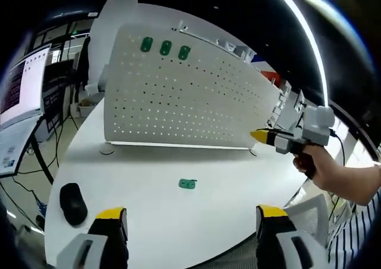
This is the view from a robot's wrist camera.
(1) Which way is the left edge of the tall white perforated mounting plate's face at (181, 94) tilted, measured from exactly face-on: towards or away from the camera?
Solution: Towards
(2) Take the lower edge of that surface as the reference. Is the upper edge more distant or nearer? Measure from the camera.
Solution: Nearer
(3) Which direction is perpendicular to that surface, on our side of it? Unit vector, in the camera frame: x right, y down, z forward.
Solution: [0.34, 0.52, -0.78]
